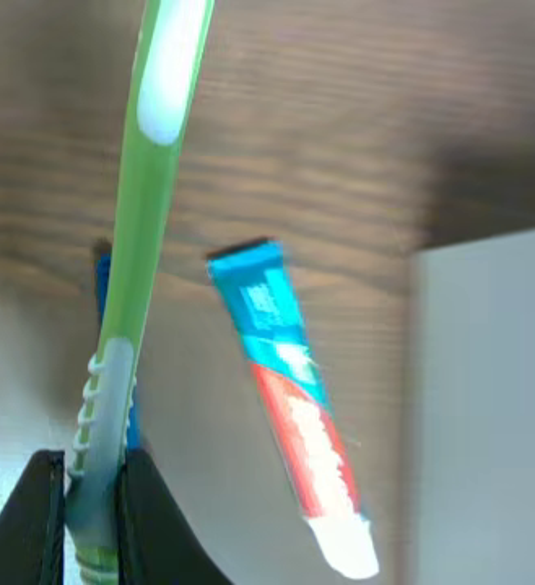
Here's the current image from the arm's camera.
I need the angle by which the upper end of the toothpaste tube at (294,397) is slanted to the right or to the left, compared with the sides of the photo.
19° left
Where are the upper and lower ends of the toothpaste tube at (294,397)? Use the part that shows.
(240,244) and (358,579)
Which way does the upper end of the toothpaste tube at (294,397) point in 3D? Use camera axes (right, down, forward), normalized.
x=-0.32, y=-0.95, z=0.01
